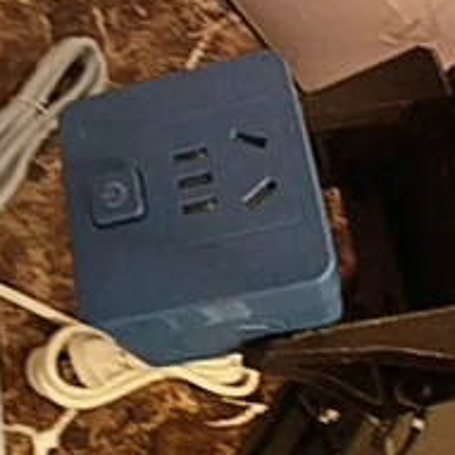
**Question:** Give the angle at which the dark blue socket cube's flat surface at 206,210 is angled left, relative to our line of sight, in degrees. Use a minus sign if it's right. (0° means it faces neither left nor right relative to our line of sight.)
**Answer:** 12

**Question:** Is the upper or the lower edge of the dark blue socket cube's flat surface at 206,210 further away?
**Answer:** Upper.

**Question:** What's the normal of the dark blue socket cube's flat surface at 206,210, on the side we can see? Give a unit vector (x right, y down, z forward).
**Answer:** [-0.17, -0.33, -0.93]

